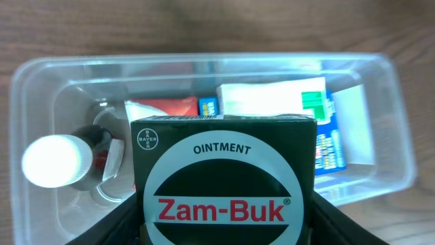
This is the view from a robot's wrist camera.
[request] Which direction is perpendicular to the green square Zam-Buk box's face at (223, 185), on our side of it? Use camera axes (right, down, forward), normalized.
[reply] [-0.07, 0.06, -1.00]
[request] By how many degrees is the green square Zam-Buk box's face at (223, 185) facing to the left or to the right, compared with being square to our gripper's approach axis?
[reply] 4 degrees to the left
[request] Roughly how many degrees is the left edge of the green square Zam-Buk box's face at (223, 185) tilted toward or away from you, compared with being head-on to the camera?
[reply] 2 degrees away from me
